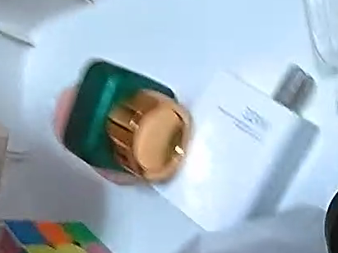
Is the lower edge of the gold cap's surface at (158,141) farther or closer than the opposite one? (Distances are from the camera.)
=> farther
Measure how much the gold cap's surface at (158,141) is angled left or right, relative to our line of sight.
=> 36 deg right
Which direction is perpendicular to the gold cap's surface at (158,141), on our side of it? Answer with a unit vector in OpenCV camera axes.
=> (0.58, 0.25, -0.77)
